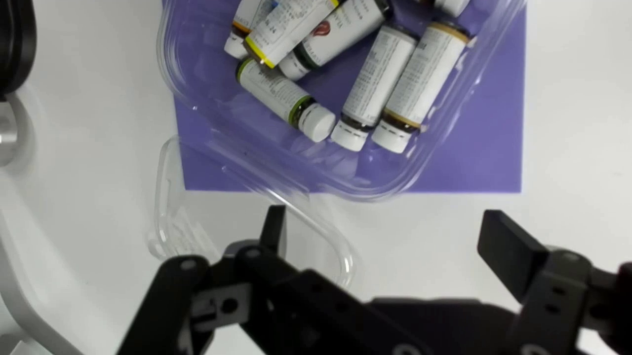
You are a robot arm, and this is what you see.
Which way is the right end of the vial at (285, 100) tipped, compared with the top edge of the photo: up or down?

Down

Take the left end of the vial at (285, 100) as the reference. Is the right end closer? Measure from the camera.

Yep

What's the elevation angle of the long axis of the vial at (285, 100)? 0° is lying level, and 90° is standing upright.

5 deg

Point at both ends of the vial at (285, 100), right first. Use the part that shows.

(330, 132) and (238, 65)

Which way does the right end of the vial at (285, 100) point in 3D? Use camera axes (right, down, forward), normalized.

[0.74, 0.59, -0.32]

